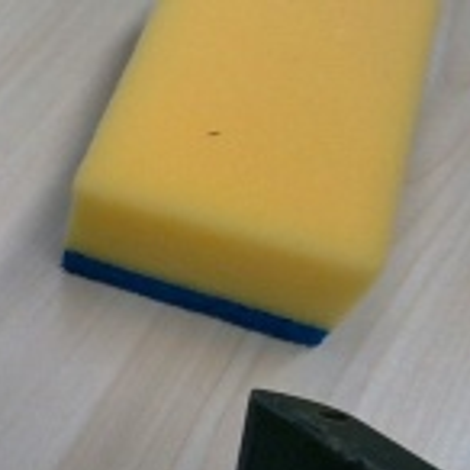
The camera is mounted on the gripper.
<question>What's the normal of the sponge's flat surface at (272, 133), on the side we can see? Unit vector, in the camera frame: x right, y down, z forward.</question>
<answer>(0.29, -0.61, -0.74)</answer>
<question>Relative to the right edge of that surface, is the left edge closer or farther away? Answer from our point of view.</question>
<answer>closer</answer>
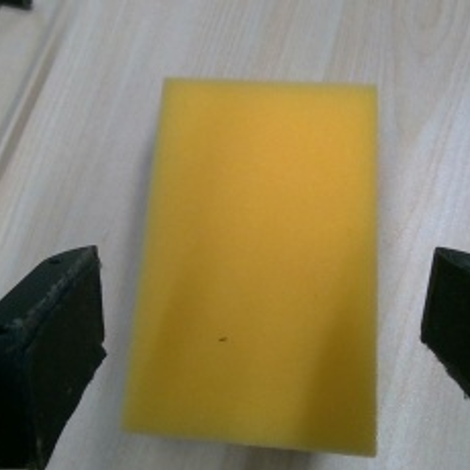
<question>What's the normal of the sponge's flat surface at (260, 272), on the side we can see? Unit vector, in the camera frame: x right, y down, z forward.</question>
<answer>(-0.01, -0.26, -0.97)</answer>
